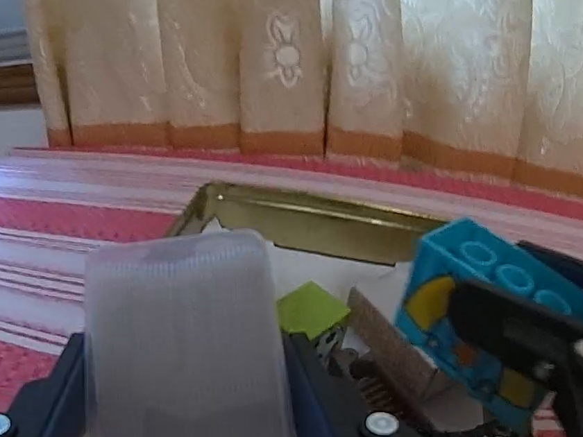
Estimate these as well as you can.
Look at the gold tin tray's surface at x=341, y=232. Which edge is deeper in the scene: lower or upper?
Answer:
the lower edge
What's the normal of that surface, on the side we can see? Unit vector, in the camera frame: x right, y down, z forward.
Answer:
(-0.17, 0.41, -0.90)
